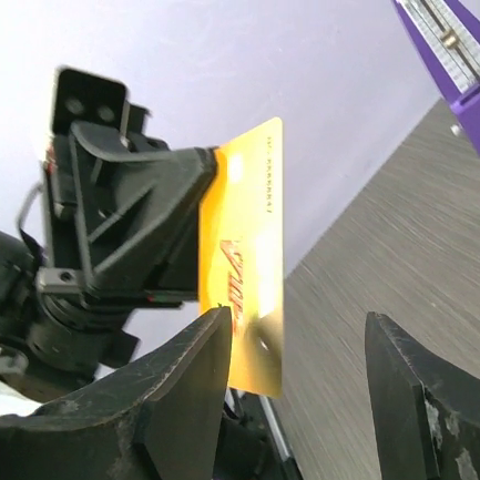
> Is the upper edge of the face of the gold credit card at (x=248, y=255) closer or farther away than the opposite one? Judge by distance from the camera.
farther away
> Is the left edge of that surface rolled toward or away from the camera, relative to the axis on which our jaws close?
away from the camera
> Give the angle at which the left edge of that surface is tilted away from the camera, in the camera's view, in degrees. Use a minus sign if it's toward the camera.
57
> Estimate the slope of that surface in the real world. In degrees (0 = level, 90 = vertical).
27 degrees
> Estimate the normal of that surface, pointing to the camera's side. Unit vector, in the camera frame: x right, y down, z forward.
x=-0.84, y=-0.11, z=-0.52
